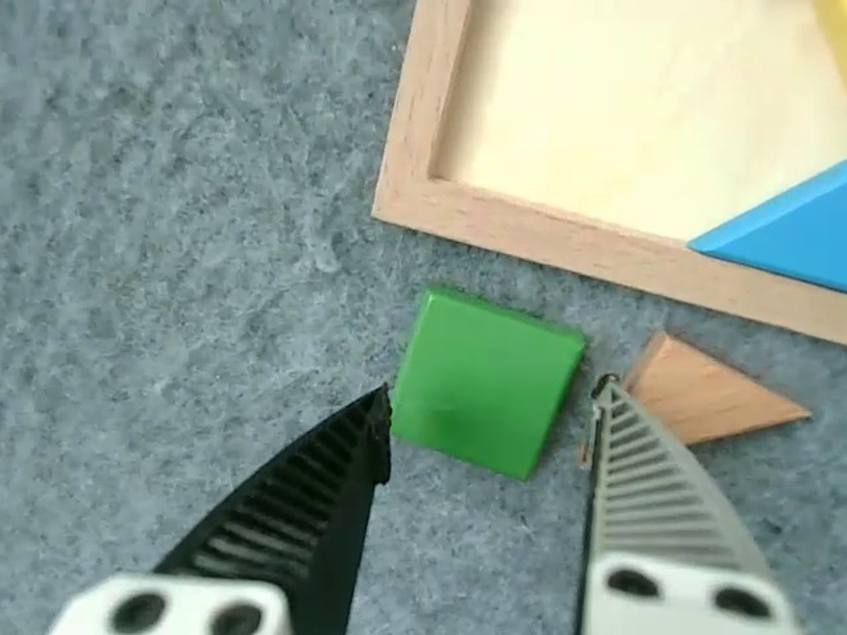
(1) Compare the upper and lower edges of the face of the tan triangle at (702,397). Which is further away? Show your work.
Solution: Normal (right, down, forward): (-0.10, 0.24, -0.96)
Result: Lower.
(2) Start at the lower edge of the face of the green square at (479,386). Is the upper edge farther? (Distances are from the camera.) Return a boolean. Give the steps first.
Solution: Normal (right, down, forward): (-0.13, 0.27, -0.95)
Result: False
